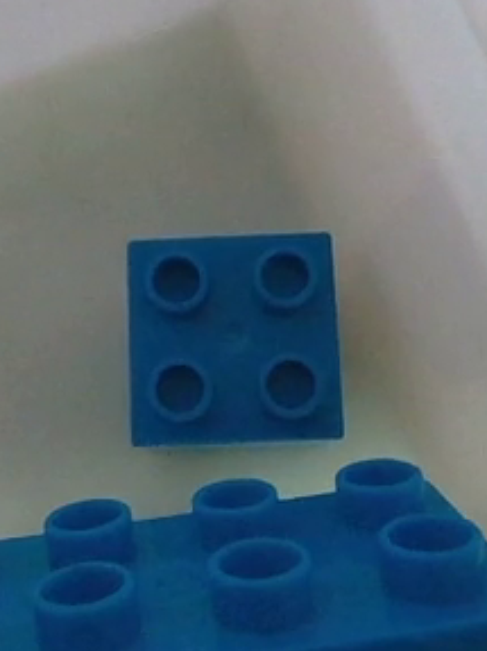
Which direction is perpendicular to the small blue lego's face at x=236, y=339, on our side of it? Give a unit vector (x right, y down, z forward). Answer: (-0.04, -0.17, -0.99)
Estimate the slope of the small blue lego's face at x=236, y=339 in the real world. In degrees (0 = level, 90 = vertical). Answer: 2 degrees.
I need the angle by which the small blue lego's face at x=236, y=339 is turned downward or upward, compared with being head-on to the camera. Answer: Up by 9 degrees.
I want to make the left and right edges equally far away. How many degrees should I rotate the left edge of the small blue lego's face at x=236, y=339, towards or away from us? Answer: Turn it towards us by 3 degrees.
